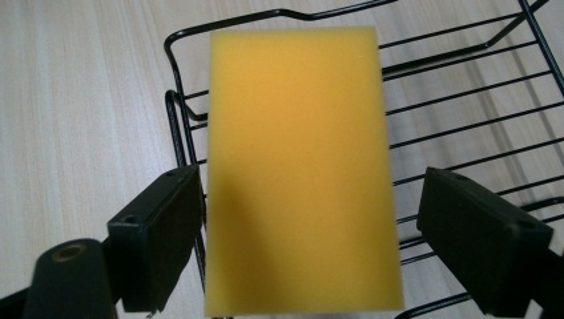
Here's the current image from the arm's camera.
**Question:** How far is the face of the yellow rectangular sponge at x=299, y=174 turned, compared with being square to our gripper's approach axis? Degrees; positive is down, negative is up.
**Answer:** -30

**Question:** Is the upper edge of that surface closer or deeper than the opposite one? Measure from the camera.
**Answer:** Deeper

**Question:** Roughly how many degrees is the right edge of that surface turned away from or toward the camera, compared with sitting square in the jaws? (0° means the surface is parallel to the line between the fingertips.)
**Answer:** 2 degrees toward

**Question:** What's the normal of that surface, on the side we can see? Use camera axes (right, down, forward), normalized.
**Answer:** (-0.02, -0.20, -0.98)

